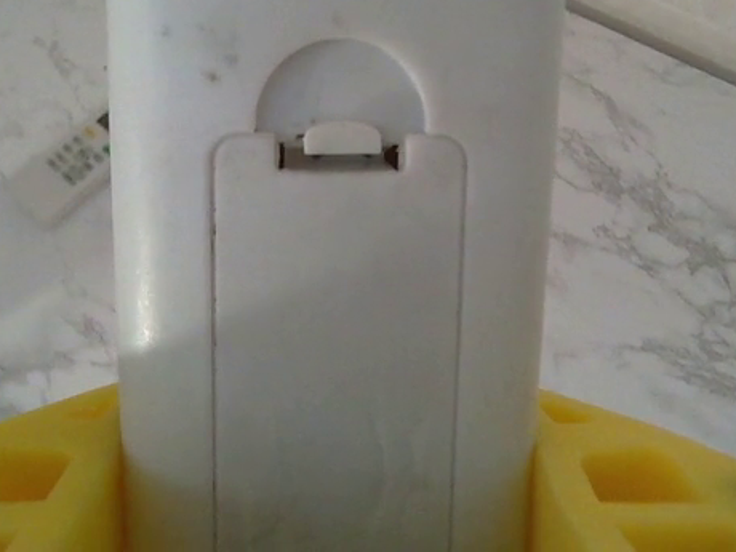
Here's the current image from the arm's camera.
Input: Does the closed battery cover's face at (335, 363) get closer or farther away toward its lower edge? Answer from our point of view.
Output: farther away
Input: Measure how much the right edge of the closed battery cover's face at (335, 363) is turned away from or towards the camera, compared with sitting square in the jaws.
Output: 4° away from the camera
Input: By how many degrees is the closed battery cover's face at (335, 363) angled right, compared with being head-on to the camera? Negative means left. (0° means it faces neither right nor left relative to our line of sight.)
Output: 5
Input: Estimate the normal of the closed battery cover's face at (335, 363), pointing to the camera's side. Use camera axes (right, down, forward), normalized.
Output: (0.13, 0.26, -0.96)
